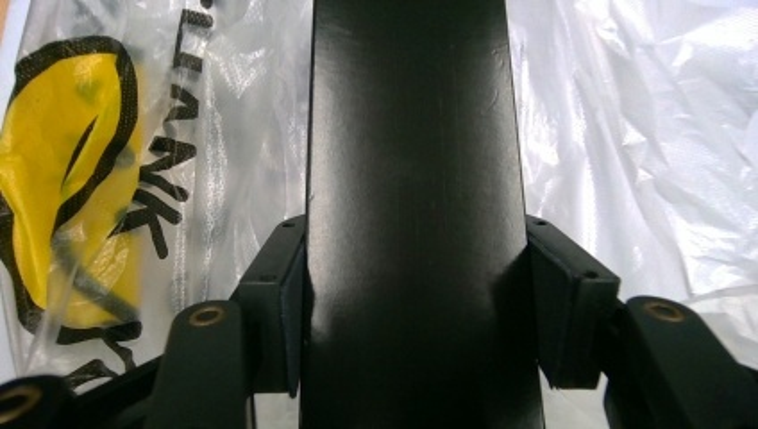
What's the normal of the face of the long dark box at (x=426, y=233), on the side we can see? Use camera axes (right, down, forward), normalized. [0.02, -0.24, -0.97]
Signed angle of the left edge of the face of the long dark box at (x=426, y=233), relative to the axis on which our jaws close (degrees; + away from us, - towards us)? -1
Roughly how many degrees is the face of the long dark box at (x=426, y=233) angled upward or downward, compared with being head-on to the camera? upward by 11 degrees
